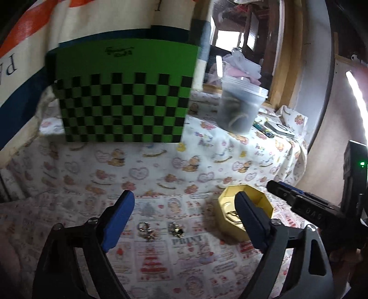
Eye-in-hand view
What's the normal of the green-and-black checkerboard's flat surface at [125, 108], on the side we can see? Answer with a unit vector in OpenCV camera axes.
[0.21, 0.60, -0.77]
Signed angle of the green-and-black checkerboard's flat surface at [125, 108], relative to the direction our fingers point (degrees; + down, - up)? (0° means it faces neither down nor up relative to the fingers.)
24
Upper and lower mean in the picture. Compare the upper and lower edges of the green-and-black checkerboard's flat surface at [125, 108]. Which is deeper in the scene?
Lower
